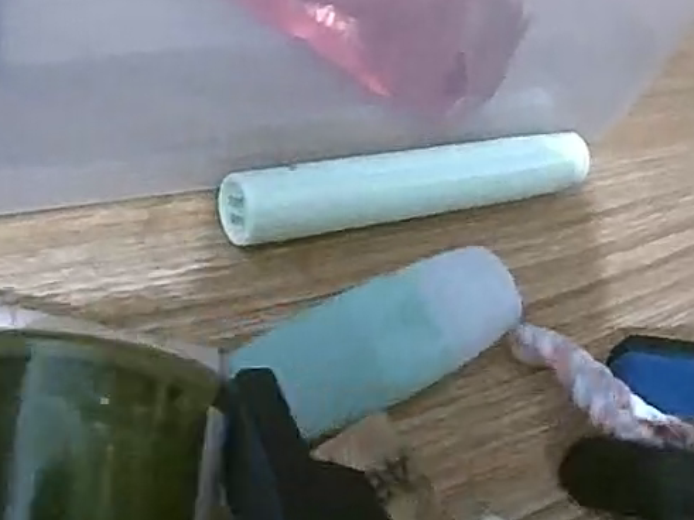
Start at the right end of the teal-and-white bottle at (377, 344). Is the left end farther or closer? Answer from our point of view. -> Closer
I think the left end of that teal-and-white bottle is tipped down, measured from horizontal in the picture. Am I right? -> Yes
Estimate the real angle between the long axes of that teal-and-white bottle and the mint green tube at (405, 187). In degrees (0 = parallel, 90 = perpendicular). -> 10°
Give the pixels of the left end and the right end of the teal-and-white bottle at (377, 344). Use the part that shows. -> (239, 406) and (512, 276)
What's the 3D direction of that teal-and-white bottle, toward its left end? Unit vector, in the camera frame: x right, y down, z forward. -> [-0.74, 0.29, -0.60]
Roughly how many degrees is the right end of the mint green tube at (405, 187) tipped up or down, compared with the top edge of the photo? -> Up by 9°
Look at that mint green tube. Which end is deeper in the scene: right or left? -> The right end
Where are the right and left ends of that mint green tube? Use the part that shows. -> (590, 156) and (217, 216)
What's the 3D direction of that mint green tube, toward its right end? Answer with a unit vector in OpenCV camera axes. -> [0.83, -0.15, 0.54]
